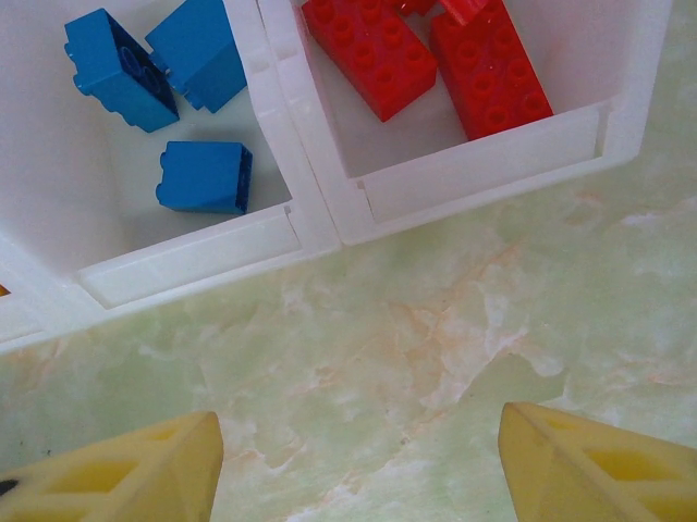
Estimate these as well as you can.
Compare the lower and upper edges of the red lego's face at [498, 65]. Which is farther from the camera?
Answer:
The upper edge
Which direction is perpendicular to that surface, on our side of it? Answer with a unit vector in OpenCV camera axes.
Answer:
[-0.18, -0.08, -0.98]
